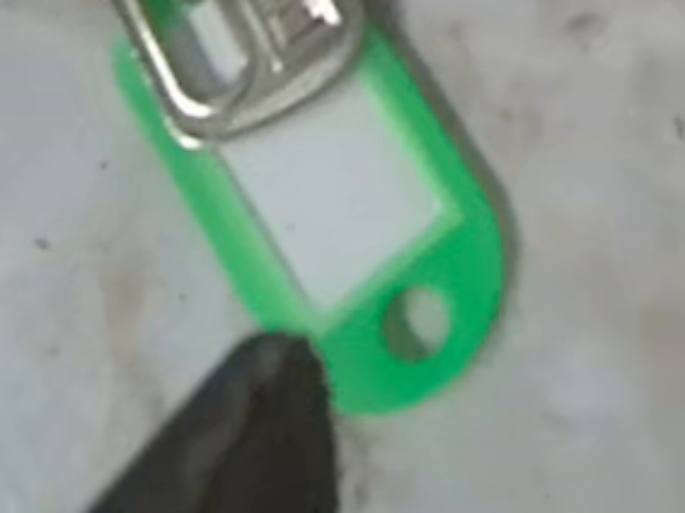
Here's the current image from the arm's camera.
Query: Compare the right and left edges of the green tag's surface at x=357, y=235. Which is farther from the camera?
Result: the left edge
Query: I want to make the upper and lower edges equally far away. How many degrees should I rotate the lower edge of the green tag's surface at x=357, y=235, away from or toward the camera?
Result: turn it toward the camera by 7 deg
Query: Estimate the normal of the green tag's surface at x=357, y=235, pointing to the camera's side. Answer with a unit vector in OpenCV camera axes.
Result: x=-0.18, y=0.12, z=-0.98
